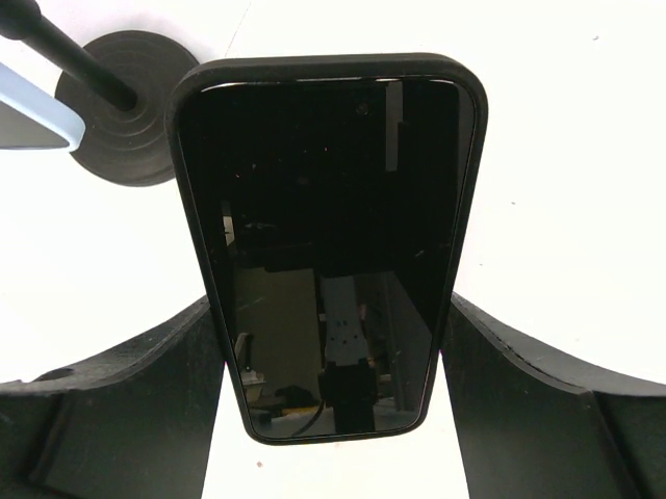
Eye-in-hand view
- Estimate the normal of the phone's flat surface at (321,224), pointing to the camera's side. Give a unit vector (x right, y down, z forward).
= x=0.05, y=0.57, z=-0.82
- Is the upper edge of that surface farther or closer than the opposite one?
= Closer
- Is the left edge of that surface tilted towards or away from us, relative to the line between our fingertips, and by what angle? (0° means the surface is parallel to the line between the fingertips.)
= Towards us by 4 degrees
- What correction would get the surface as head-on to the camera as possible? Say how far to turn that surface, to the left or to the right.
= Turn it to the left by 2 degrees
